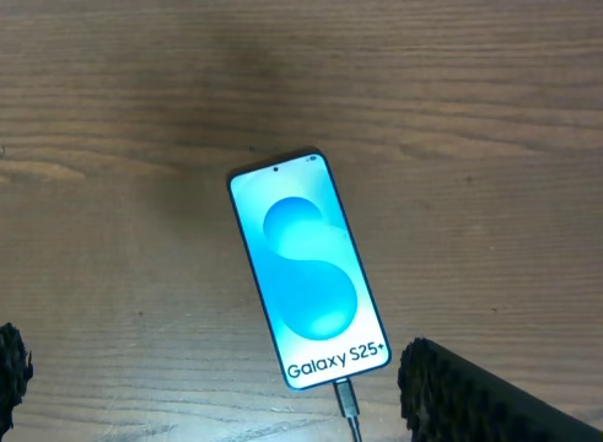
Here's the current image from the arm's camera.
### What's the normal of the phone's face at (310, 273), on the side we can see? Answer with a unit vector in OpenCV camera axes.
x=0.14, y=-0.15, z=-0.98

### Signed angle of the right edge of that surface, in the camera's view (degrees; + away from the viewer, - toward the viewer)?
9

